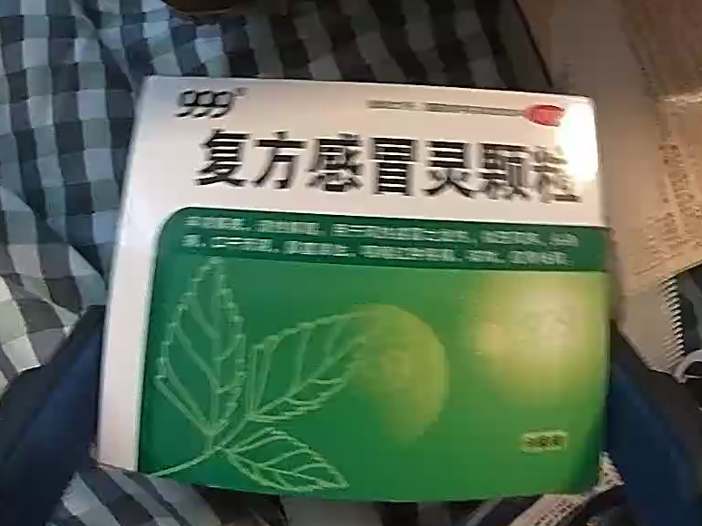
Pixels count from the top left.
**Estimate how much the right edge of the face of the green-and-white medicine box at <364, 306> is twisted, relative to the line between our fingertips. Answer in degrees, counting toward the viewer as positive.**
1

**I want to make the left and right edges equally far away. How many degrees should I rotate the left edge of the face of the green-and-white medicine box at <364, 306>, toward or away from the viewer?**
turn it 2° away from the viewer

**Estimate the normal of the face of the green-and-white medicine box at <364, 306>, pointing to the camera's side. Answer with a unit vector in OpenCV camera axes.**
x=0.01, y=-0.13, z=-0.99

